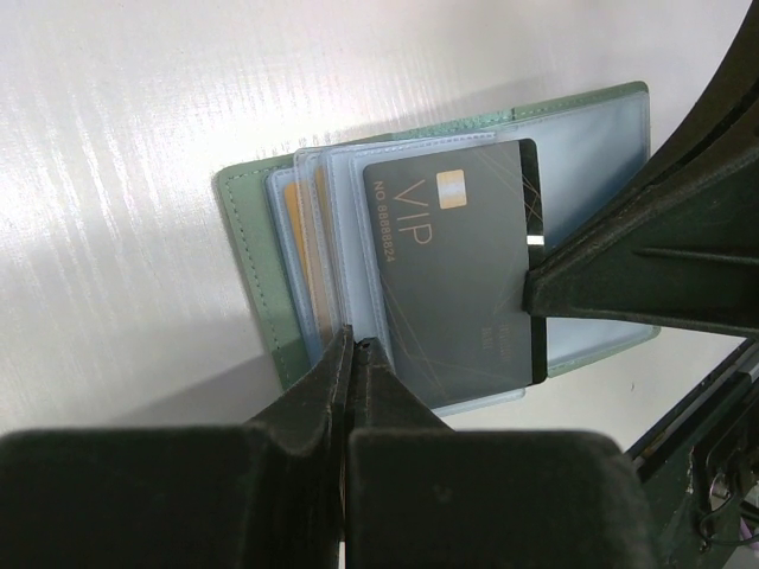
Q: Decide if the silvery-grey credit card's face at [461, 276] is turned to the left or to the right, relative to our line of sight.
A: To the right.
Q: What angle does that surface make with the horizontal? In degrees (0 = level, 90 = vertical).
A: 25°.
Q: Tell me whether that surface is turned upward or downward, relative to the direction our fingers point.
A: Upward.
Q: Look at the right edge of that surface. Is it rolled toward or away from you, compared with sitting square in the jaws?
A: Away from me.
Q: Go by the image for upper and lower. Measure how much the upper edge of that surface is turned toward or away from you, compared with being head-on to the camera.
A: Toward me by 12°.
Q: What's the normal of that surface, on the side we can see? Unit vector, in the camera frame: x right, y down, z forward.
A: (0.18, 0.22, -0.96)
